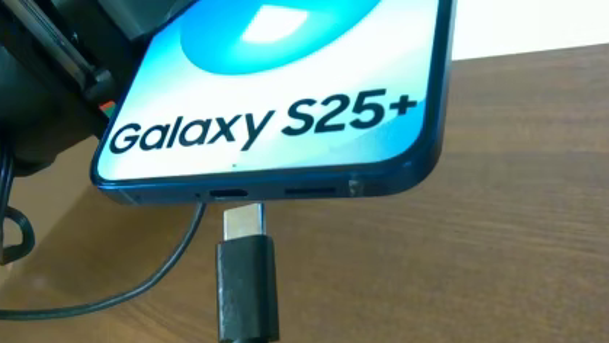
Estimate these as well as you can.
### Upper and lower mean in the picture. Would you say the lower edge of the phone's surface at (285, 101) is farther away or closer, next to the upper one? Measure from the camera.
closer

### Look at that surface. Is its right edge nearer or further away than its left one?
nearer

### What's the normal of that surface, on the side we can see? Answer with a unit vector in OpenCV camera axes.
x=-0.33, y=-0.56, z=-0.76

